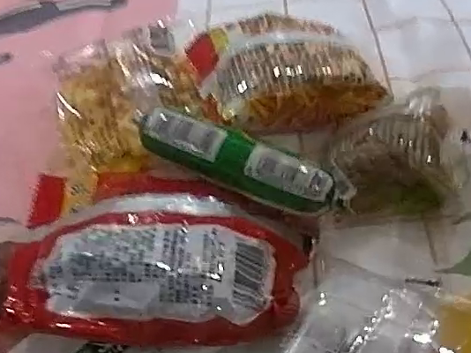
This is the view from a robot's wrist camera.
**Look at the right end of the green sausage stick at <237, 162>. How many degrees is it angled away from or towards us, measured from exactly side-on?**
Towards by 18 degrees.

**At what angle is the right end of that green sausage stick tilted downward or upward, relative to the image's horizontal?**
Down by 23 degrees.

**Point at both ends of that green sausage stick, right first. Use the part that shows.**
<338, 206> and <137, 119>

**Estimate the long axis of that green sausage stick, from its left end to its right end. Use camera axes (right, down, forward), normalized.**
(0.88, 0.39, -0.29)

